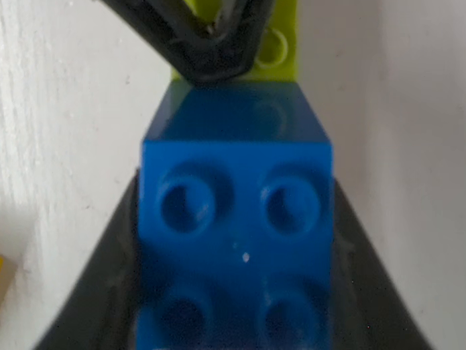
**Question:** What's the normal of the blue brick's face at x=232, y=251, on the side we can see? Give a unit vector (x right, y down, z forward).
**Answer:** (0.00, 0.28, -0.96)

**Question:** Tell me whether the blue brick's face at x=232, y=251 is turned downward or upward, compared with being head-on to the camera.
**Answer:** Down

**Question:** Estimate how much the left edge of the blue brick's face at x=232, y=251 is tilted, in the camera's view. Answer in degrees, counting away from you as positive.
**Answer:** 0

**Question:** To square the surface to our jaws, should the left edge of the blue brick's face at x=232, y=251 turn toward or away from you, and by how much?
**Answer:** 0°

